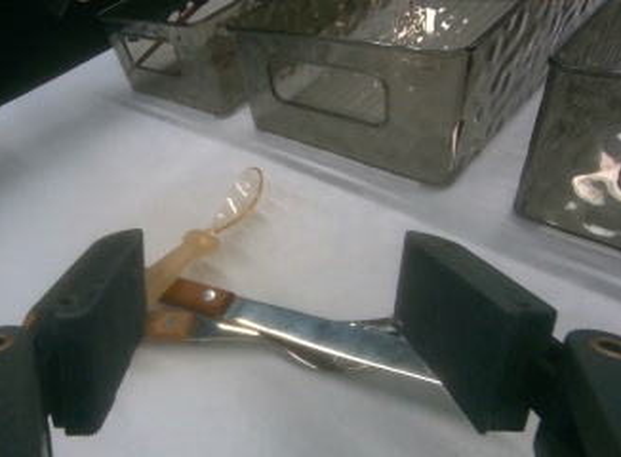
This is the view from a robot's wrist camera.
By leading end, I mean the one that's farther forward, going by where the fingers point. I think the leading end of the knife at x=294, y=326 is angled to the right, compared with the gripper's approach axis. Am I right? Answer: No
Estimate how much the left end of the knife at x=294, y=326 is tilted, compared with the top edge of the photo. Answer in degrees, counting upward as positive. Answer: 16
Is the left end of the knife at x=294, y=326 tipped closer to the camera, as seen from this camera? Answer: No
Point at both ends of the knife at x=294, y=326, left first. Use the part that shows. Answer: x=164, y=288 and x=441, y=368
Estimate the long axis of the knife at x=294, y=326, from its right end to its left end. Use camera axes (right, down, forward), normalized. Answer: (-0.95, -0.18, 0.26)
